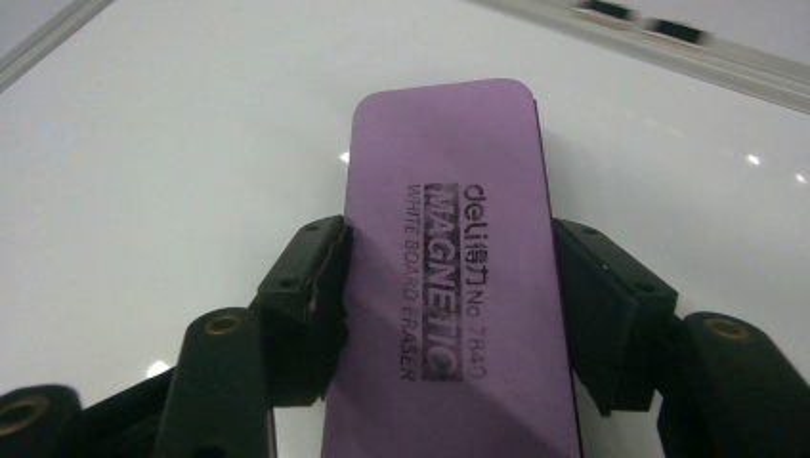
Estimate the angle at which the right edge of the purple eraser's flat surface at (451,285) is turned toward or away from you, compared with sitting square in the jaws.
10 degrees toward me
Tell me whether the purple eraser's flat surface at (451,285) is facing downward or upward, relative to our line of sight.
upward
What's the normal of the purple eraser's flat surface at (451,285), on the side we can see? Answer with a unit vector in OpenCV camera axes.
[-0.16, -0.34, -0.93]
